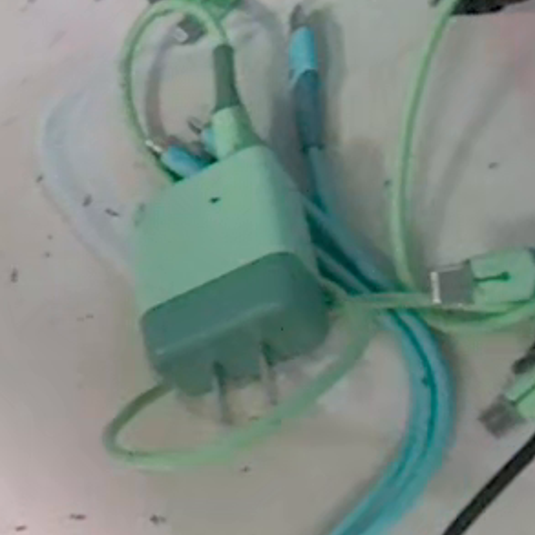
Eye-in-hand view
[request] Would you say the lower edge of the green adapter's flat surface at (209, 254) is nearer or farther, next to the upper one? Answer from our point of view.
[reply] Nearer.
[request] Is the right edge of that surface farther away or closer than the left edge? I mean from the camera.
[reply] Closer.
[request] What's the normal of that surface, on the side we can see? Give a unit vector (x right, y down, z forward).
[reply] [-0.40, -0.43, -0.81]
